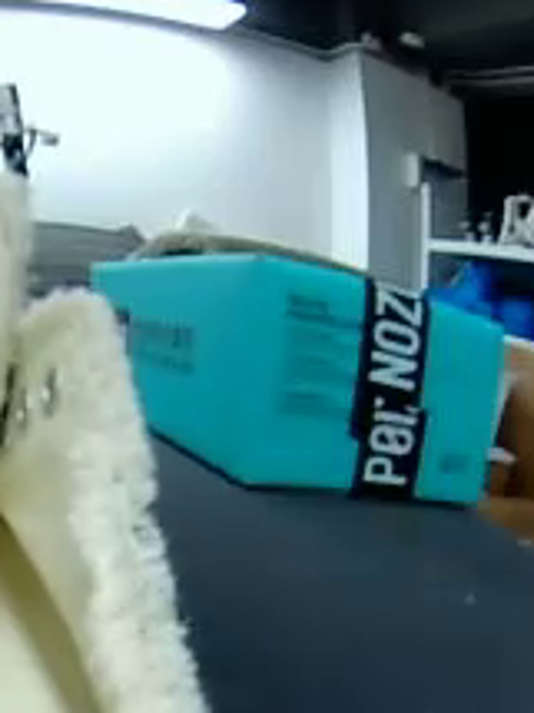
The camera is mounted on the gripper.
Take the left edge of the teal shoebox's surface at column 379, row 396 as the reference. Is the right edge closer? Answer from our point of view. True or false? false
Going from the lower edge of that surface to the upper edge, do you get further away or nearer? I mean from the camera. nearer
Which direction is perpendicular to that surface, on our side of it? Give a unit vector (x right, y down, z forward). (0.50, 0.12, -0.86)
